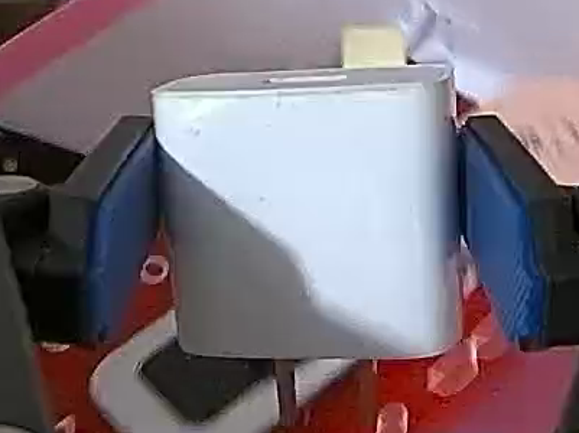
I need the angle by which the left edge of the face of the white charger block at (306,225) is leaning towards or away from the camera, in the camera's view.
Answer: Away by 9 degrees.
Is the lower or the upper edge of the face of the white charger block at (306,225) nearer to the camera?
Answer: Upper.
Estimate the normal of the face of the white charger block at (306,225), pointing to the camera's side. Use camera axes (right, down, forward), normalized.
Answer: (-0.16, 0.26, -0.95)
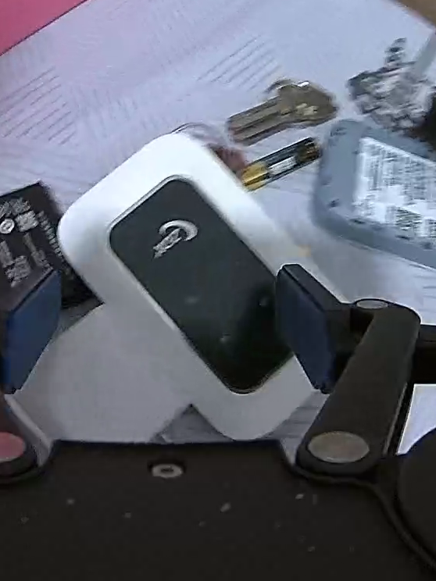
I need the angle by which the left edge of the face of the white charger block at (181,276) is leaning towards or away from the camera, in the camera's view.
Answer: Towards by 3 degrees.
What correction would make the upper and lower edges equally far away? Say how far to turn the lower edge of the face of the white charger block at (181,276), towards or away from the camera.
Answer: Turn it away from the camera by 8 degrees.
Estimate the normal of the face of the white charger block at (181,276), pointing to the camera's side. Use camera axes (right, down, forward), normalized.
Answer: (0.11, -0.11, -0.99)
